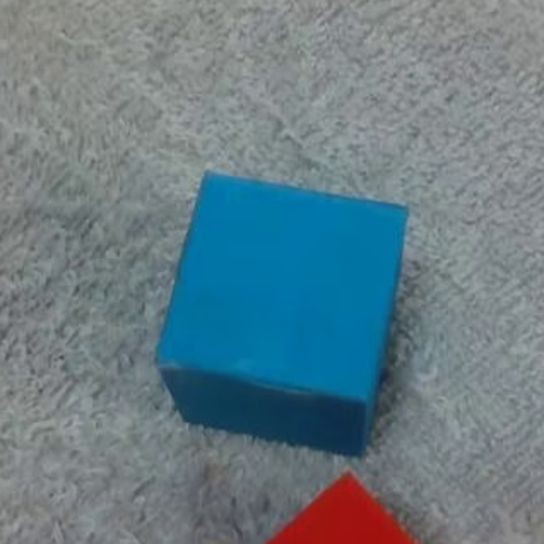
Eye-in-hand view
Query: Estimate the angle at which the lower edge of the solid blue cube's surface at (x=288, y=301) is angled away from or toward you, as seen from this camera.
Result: toward by 21 degrees
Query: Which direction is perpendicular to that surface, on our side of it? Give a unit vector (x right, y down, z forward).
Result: x=-0.04, y=-0.39, z=-0.92
